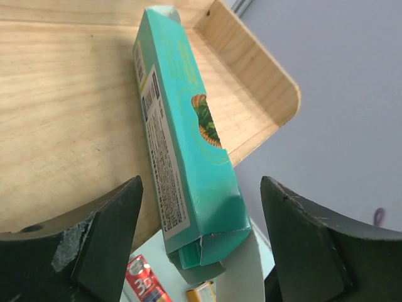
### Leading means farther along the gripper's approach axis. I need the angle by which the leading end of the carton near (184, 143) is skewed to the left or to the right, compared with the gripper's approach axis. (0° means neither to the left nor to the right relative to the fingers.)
14 degrees to the left

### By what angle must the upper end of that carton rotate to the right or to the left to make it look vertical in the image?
turn it 14 degrees to the right

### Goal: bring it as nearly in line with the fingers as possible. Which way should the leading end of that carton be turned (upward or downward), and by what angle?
turn it 14 degrees downward

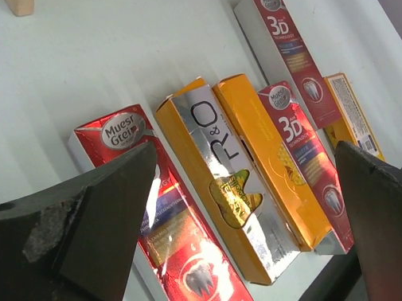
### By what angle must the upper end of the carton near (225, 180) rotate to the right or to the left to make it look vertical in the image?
turn it 28 degrees to the right

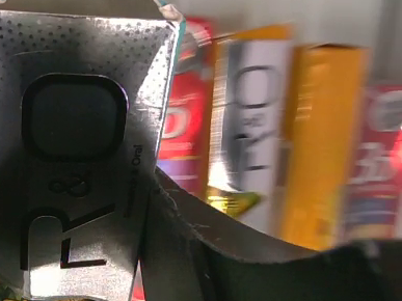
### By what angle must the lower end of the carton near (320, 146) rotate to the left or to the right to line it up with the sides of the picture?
turn it 7 degrees to the right

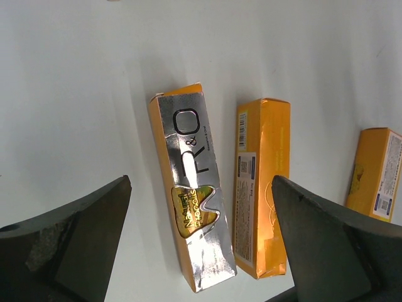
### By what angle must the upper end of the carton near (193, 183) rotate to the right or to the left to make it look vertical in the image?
turn it 10 degrees to the right

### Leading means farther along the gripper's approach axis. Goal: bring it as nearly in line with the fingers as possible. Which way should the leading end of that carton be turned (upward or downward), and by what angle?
turn it 45 degrees downward

